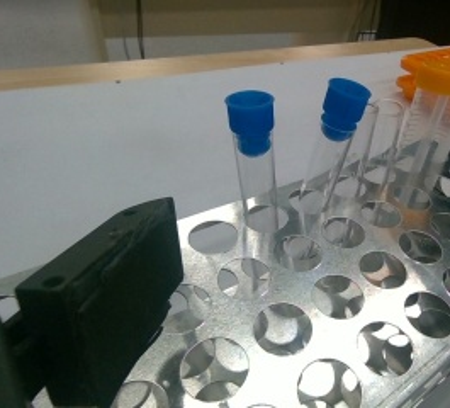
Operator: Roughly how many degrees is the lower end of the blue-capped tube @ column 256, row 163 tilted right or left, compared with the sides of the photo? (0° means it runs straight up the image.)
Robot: 5° right
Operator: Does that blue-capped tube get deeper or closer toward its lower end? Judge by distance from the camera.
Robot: Deeper
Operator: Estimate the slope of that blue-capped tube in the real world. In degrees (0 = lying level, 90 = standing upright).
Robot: 80°
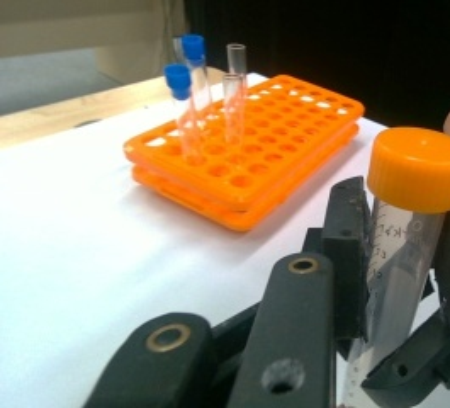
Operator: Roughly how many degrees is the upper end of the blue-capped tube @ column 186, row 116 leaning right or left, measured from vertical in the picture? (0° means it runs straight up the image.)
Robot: 10° left
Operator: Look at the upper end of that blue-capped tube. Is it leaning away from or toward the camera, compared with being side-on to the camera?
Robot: Toward
